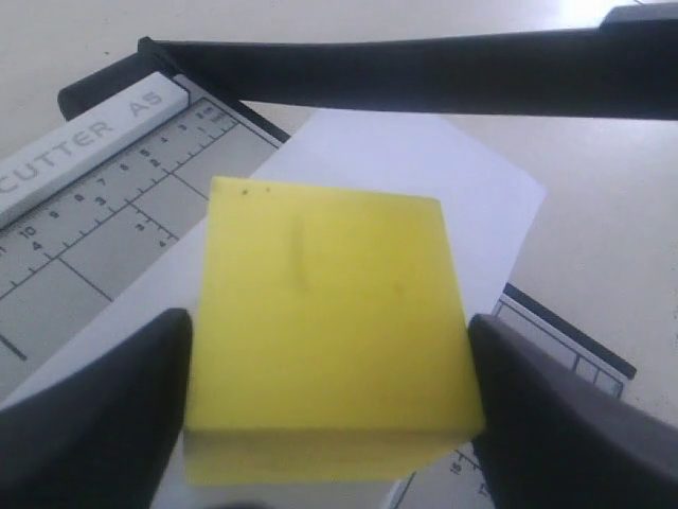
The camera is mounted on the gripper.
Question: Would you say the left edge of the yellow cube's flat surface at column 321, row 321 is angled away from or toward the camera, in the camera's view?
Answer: Toward

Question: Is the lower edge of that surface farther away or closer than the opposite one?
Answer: Closer

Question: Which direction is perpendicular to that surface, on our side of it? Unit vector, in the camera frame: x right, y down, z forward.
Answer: [0.23, -0.49, -0.84]

